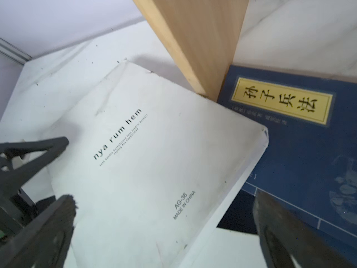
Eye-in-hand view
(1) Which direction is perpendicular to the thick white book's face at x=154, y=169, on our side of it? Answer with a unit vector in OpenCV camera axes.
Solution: (-0.32, -0.47, -0.83)
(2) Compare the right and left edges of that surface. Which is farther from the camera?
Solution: Left.
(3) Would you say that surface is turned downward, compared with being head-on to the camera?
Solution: No.
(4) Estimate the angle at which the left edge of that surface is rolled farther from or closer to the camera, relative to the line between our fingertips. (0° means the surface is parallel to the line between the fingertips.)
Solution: 23° farther.
